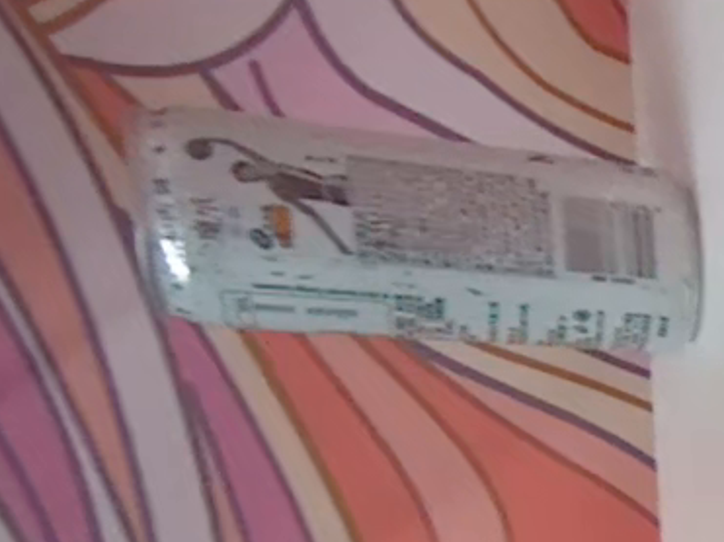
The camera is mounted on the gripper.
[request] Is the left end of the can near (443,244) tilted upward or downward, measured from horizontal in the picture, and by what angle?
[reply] upward by 7°
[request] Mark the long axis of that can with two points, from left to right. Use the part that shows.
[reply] (138,208) and (697,274)
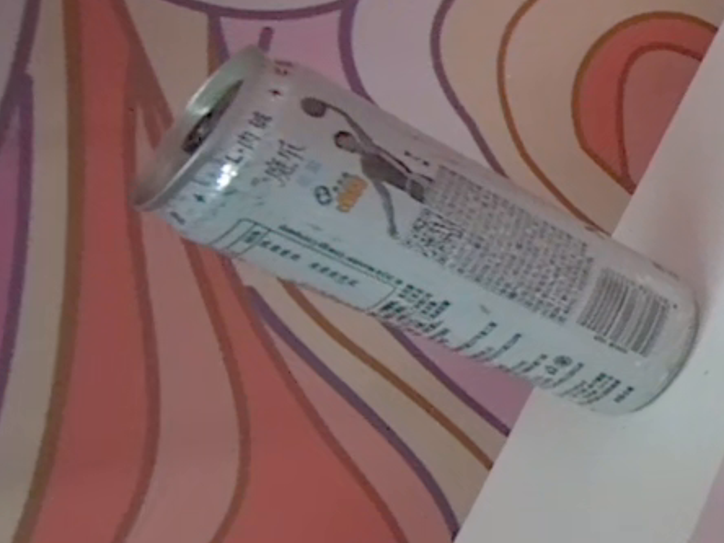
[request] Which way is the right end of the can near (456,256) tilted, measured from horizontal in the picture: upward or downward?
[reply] downward
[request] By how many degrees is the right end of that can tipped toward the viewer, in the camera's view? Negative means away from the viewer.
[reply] -17
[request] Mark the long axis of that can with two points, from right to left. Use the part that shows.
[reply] (680,365) and (175,119)
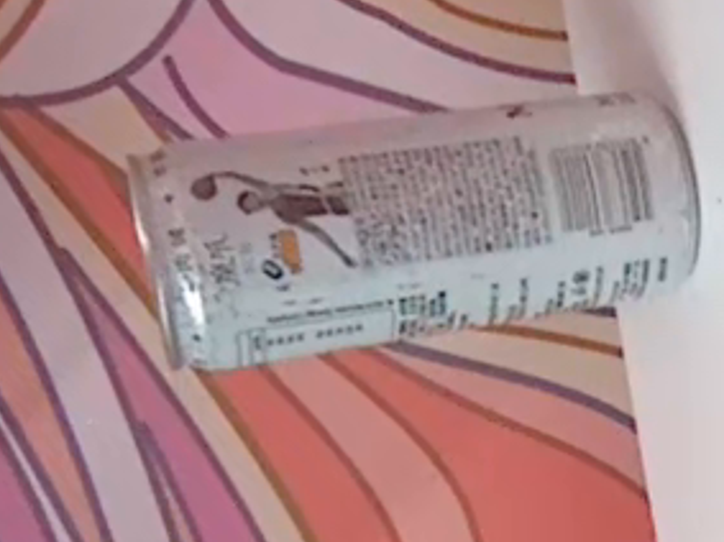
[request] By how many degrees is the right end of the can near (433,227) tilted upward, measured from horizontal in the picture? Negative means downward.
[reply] 7
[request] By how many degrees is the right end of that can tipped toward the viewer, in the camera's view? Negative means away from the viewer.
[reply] -10
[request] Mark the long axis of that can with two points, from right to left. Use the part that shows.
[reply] (697,194) and (147,264)
